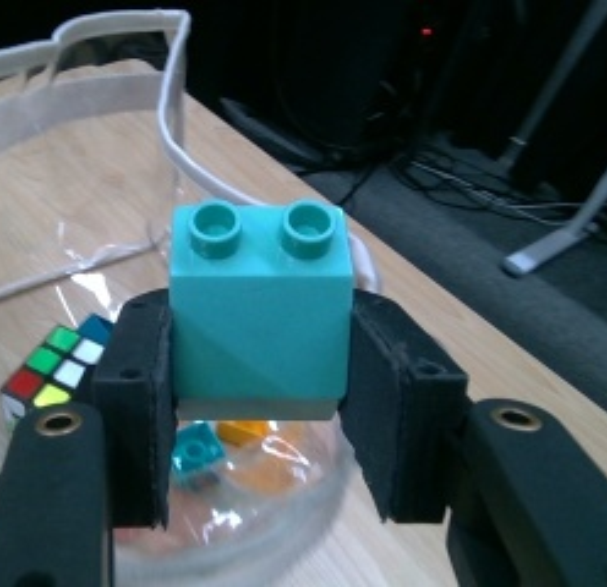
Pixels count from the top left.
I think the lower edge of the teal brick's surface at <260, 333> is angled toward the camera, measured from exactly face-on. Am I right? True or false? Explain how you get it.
Normal (right, down, forward): (0.14, 0.27, -0.95)
Result: False
